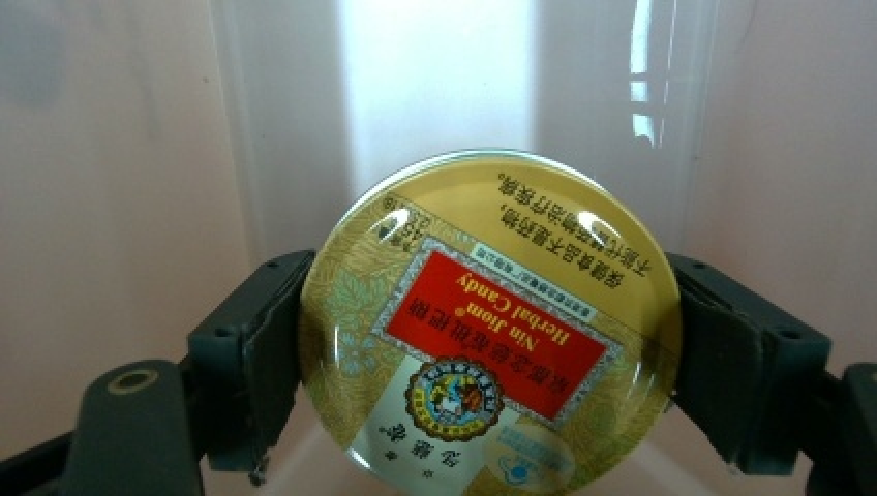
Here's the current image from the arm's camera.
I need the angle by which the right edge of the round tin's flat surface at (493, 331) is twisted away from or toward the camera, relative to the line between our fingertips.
2 degrees toward the camera
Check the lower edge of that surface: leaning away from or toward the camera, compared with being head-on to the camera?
away from the camera
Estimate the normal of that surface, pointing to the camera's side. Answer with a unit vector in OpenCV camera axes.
x=-0.04, y=0.20, z=-0.98
